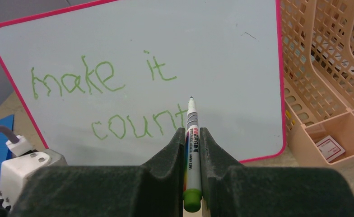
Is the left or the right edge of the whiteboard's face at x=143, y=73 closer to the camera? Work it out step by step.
Normal (right, down, forward): [-0.09, 0.33, -0.94]
Result: right
